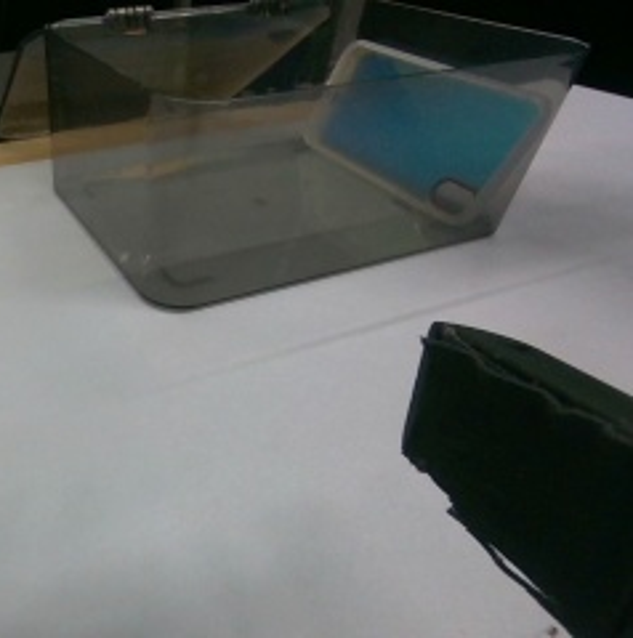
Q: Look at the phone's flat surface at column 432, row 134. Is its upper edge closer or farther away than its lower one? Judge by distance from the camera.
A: closer
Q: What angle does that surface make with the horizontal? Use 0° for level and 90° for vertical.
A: 89 degrees
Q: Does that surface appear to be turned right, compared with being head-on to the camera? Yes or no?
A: yes
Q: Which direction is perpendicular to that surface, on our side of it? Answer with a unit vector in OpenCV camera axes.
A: x=0.61, y=0.58, z=-0.54
